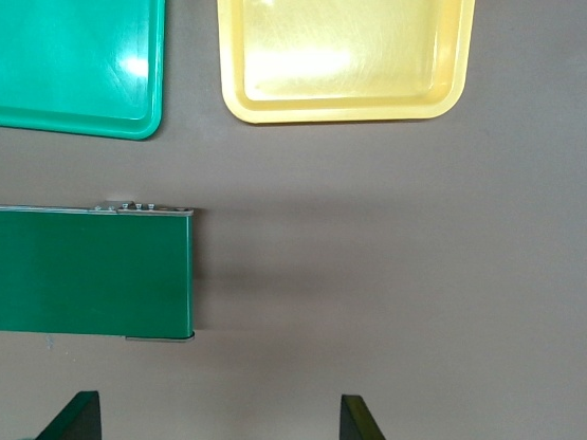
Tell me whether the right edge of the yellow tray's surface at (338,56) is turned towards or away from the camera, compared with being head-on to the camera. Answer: away
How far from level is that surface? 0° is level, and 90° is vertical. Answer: 1°
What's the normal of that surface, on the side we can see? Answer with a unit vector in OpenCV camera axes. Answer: x=0.09, y=0.22, z=-0.97
